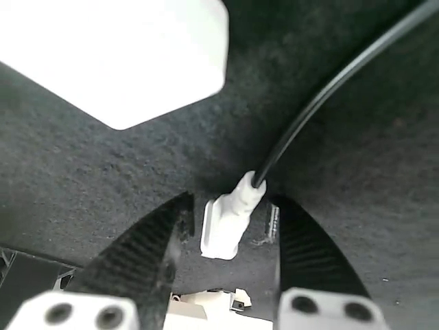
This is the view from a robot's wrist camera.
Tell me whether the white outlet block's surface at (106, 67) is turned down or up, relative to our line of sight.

down

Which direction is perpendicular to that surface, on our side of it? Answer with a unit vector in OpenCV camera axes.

x=-0.01, y=0.86, z=-0.51

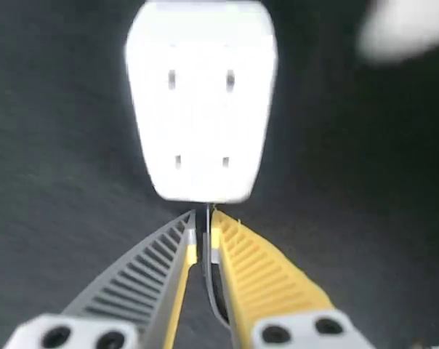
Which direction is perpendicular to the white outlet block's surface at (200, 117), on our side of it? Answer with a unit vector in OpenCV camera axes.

x=-0.02, y=0.69, z=-0.72

